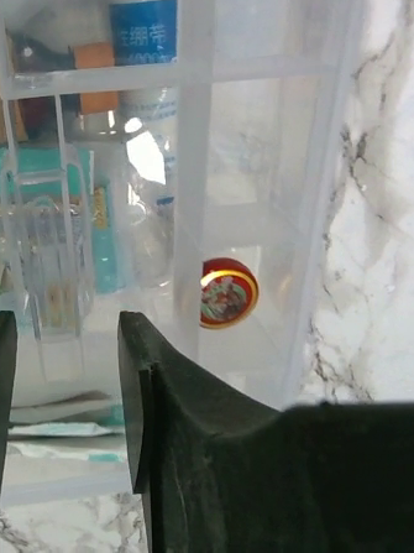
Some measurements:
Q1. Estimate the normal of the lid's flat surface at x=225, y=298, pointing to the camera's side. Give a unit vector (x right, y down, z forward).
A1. [0.35, 0.54, -0.76]

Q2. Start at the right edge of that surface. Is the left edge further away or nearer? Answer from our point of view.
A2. nearer

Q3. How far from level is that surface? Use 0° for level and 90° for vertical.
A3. 5 deg

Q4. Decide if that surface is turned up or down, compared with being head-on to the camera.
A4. down

